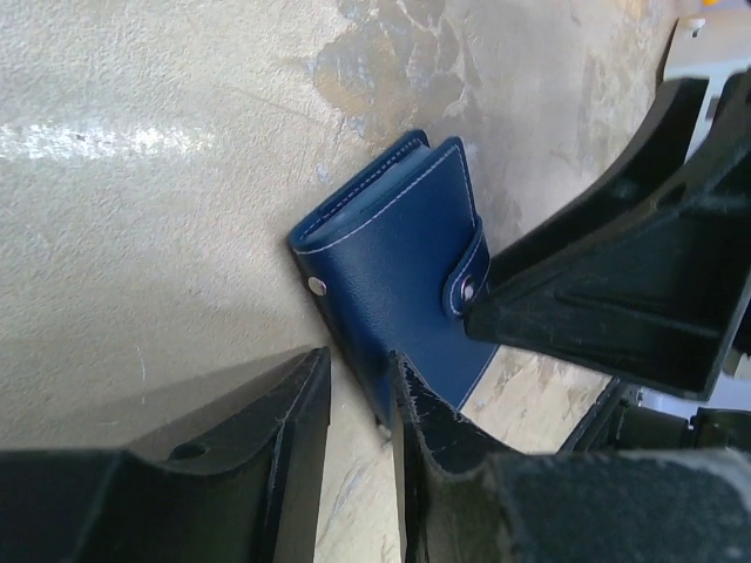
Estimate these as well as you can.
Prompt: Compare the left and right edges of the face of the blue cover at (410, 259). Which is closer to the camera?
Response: left

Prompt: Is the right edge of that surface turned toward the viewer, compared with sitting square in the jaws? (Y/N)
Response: N

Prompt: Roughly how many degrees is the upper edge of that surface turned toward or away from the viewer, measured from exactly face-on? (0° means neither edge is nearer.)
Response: toward by 11°

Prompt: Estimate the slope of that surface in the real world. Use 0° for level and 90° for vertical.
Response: 3°

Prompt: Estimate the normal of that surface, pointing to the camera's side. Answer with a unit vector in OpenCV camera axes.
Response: (0.70, 0.16, -0.70)

